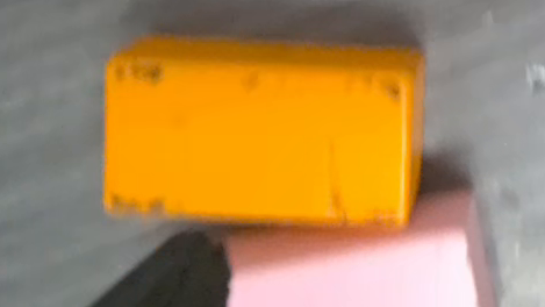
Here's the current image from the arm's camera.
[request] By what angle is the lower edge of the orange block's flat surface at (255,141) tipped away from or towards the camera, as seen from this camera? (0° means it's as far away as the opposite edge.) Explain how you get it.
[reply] Normal (right, down, forward): (-0.32, 0.41, -0.85)
Result: 25° away from the camera.
